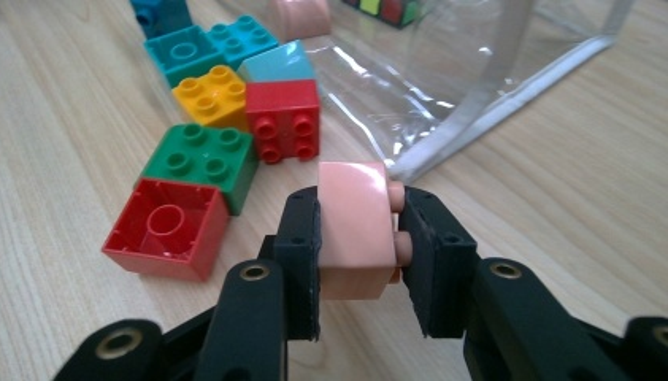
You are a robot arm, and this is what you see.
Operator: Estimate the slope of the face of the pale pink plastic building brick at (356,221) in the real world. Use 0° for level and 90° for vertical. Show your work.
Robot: Normal (right, down, forward): x=0.00, y=-0.52, z=-0.85
Up: x=0.04, y=-0.56, z=-0.83
Result: 3°
